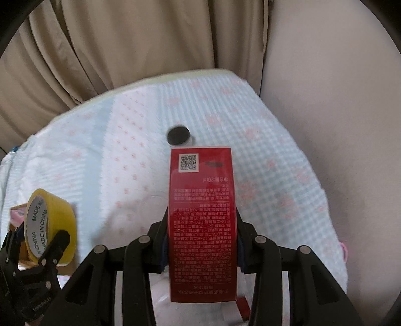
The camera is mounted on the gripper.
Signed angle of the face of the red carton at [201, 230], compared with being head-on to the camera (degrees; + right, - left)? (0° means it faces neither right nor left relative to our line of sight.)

-1

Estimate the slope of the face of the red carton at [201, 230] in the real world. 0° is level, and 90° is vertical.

8 degrees.

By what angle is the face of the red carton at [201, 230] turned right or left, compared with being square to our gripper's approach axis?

Left by 2 degrees.

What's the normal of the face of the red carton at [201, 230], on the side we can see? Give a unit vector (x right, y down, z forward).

[-0.02, -0.39, -0.92]

